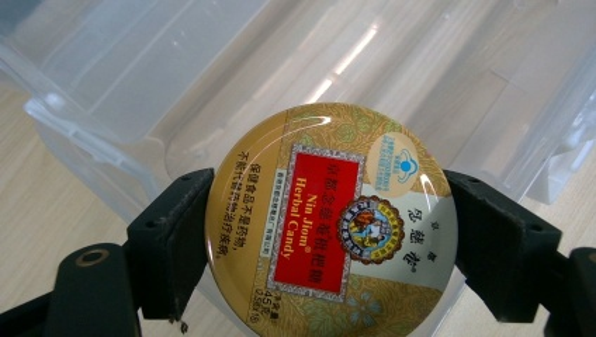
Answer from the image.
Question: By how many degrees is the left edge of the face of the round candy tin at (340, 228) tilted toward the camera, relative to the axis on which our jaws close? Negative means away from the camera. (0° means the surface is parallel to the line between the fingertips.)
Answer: -2

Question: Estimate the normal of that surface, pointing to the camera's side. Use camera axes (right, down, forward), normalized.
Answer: [-0.03, -0.13, -0.99]

